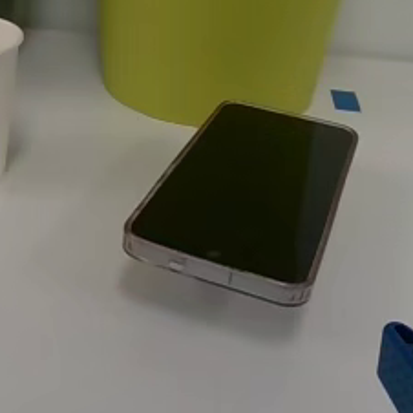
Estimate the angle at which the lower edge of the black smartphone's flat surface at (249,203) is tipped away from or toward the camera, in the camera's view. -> Toward by 58°.
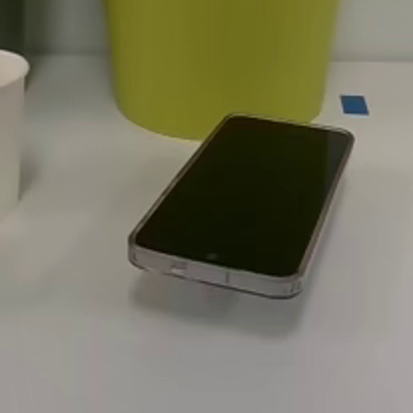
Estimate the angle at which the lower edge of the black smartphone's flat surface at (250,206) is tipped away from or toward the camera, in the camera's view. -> Toward by 60°.
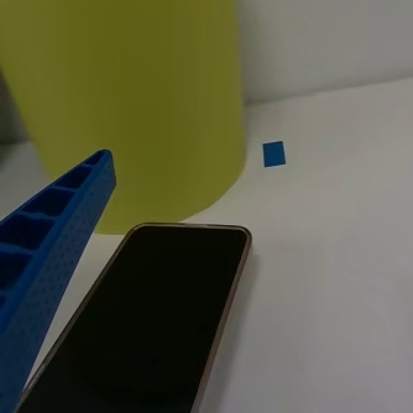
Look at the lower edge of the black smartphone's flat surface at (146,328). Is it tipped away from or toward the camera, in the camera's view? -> Toward.
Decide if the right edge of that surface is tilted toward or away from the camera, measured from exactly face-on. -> Toward.
